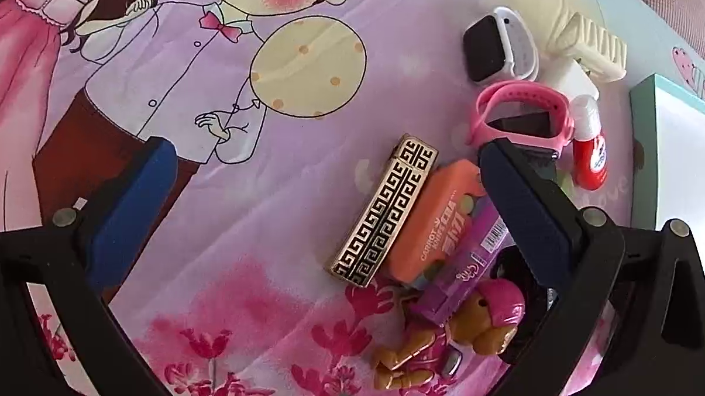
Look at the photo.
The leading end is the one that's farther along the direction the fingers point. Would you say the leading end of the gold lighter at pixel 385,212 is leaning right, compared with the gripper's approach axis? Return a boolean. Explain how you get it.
Ends: upper 420,139; lower 346,282
Axis, lower to upper (right, down, forward): [0.47, -0.86, 0.21]
Fingers: [-0.07, -0.65, 0.75]
Result: true

